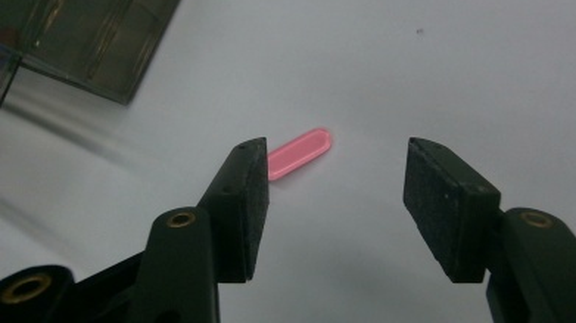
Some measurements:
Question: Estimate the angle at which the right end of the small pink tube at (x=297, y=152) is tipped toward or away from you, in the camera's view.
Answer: toward me by 2°

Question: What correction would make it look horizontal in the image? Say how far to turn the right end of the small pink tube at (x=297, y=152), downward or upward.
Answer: turn it downward by 30°

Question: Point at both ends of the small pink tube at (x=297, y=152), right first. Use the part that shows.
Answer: (x=330, y=134) and (x=264, y=171)

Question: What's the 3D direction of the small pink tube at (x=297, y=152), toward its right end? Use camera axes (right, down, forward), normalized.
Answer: [0.87, -0.50, -0.07]

